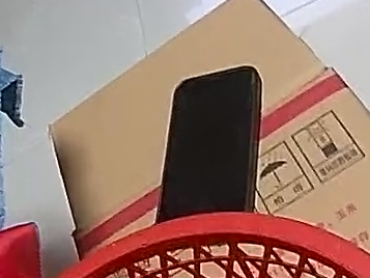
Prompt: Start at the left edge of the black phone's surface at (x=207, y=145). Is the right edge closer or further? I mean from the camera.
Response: Closer

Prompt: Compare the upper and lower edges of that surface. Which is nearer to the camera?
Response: The lower edge

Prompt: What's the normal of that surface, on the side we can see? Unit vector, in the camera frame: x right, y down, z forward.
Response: (-0.46, -0.55, -0.70)

